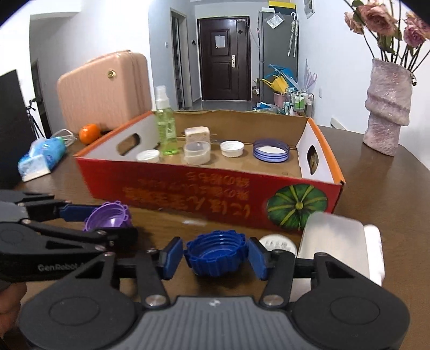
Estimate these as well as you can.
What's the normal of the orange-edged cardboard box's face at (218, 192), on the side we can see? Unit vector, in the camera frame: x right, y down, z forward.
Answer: x=-0.27, y=0.53, z=-0.80
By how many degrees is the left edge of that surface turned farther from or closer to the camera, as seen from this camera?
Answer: farther by 19°
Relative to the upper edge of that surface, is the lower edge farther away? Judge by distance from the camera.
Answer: yes
